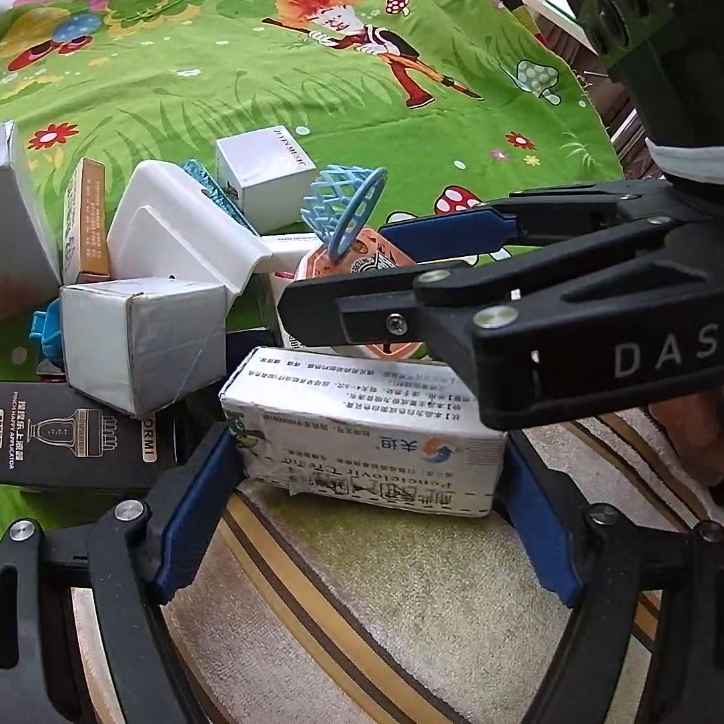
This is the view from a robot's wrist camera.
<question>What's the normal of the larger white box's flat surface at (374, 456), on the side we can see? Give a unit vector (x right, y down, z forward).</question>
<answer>(-0.20, 0.56, -0.80)</answer>
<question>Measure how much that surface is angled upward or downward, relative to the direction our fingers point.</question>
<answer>14° downward</answer>
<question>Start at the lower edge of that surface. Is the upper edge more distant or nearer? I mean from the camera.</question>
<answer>nearer</answer>
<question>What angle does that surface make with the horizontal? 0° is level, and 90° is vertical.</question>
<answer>64°</answer>
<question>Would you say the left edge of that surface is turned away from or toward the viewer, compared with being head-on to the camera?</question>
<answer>away from the viewer</answer>
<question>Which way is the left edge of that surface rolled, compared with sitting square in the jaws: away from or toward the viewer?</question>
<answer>away from the viewer</answer>
